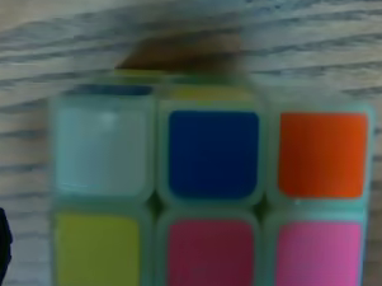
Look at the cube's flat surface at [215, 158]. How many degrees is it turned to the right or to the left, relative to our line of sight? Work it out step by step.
Normal (right, down, forward): x=0.00, y=0.25, z=-0.97
Result: 3 degrees to the right

